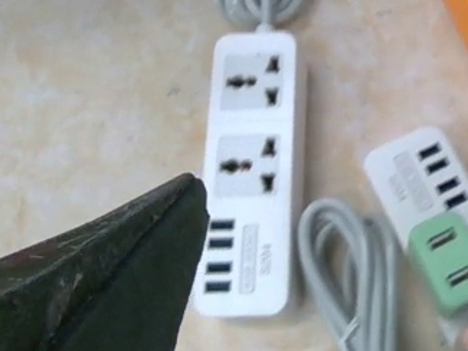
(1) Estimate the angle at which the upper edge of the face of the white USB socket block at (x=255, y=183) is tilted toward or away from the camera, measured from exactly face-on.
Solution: 14° away.
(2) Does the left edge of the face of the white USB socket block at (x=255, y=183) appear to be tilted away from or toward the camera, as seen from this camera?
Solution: Away.
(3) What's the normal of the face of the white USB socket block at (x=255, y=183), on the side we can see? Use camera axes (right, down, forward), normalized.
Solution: [-0.28, -0.25, -0.93]
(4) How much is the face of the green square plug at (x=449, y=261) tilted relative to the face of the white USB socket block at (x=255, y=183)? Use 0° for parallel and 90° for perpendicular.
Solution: 6°.
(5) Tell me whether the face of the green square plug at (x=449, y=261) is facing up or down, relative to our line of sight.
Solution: Up.
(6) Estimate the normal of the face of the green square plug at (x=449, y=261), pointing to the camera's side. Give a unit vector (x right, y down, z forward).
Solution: [-0.25, -0.35, -0.90]
